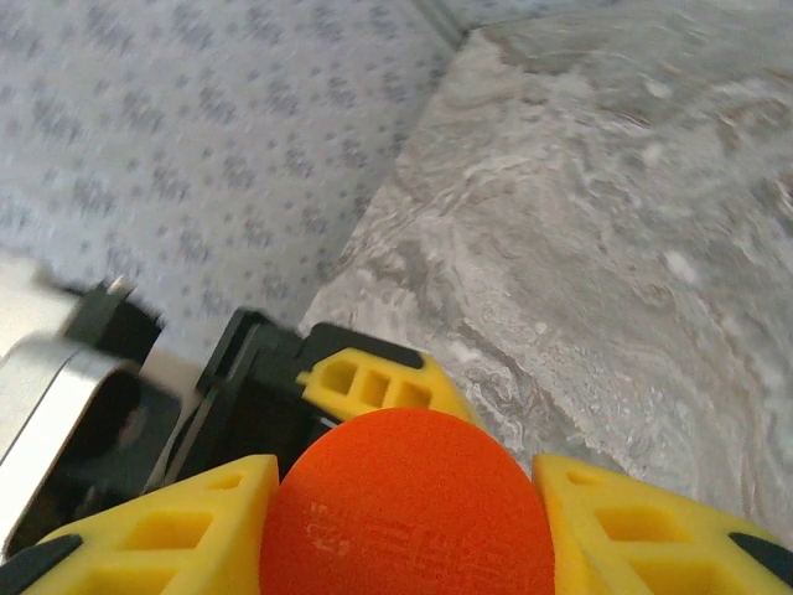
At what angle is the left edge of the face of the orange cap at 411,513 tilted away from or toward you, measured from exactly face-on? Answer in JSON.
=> {"direction": "away", "degrees": 1}
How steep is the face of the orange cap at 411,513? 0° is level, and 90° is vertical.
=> 42 deg
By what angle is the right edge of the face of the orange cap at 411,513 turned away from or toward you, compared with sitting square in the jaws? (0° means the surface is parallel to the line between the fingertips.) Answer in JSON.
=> {"direction": "toward", "degrees": 1}
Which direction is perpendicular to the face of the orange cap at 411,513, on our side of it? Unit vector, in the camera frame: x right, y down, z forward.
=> x=-0.04, y=-0.45, z=-0.89
